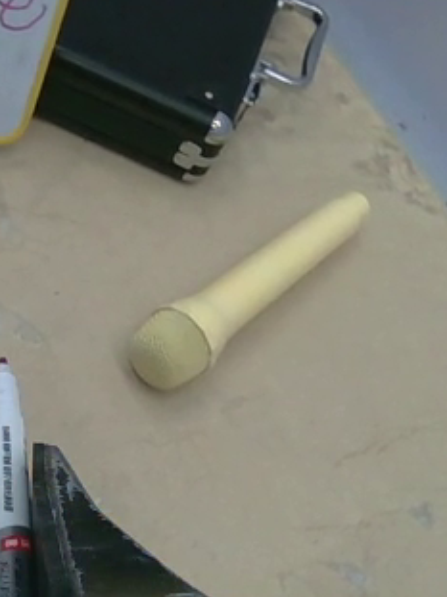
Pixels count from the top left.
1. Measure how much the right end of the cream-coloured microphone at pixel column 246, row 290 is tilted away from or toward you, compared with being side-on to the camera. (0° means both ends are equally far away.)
away by 47°
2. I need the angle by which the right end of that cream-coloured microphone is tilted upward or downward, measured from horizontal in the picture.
up by 38°
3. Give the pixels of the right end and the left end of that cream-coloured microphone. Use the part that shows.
column 365, row 197 and column 137, row 374
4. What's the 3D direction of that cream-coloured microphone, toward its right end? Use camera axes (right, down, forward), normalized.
[0.57, -0.44, 0.69]
